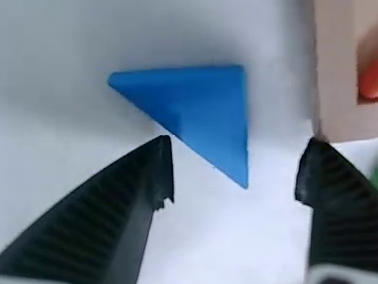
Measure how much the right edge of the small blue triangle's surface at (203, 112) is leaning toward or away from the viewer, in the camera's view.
Away by 2°.

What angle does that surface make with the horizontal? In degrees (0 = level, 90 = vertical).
1°.

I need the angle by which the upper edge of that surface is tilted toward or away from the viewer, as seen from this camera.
Toward by 26°.

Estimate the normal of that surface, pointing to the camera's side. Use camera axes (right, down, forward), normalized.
x=0.00, y=0.49, z=-0.87

